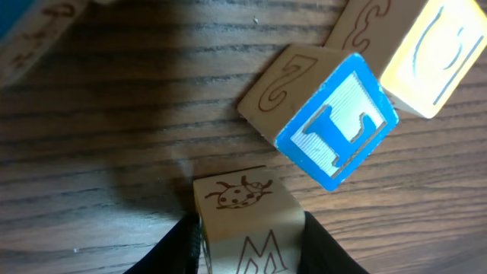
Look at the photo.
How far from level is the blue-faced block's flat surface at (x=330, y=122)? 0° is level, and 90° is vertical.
1 degree
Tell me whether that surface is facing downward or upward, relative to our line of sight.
Down
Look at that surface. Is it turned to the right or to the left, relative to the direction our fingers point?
Right
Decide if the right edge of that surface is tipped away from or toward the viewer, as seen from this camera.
Away
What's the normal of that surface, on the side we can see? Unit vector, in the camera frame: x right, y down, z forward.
[0.30, 0.39, -0.87]
